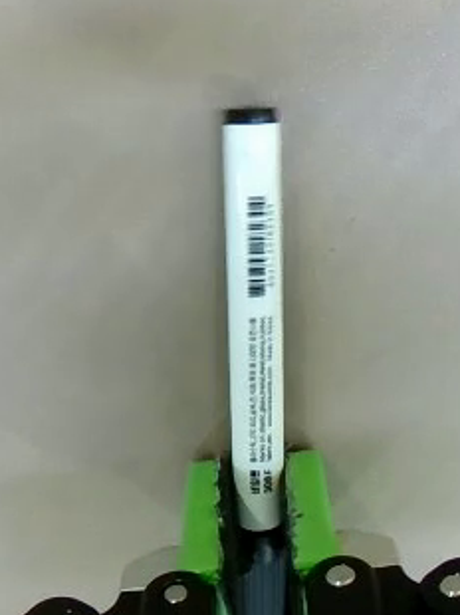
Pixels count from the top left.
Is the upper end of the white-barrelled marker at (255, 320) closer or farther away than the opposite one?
closer

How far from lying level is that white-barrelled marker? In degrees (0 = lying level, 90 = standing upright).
7 degrees

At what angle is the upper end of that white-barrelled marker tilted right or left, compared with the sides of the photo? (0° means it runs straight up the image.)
left by 1 degree

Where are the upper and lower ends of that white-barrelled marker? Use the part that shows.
(249, 109) and (259, 530)

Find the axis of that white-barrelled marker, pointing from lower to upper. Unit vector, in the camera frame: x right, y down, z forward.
x=-0.03, y=-0.98, z=-0.21

